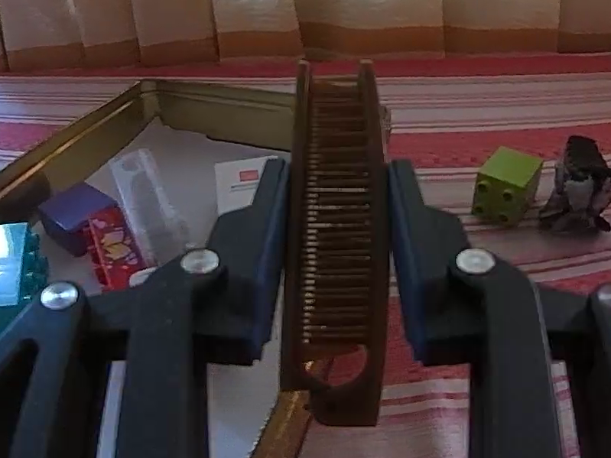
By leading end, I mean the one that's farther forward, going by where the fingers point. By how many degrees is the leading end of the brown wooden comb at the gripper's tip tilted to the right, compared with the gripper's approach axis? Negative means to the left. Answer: 1
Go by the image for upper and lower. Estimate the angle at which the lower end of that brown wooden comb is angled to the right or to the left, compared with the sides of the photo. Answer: 1° left
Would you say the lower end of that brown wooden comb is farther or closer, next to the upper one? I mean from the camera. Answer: Closer
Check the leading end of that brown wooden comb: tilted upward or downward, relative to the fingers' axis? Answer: Up
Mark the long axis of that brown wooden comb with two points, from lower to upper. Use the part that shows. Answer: [335, 427] and [342, 61]
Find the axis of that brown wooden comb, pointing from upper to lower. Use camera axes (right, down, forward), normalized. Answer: [-0.05, 0.94, -0.33]
